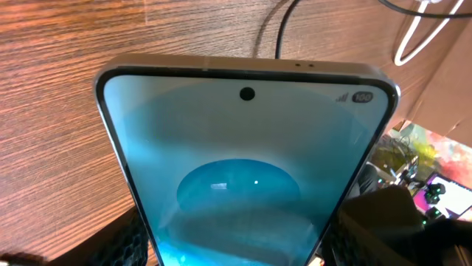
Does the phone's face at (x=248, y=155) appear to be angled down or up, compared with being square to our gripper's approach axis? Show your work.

Normal (right, down, forward): x=-0.01, y=0.57, z=-0.82
Fingers: x=0.01, y=-0.44, z=0.90
Result: down

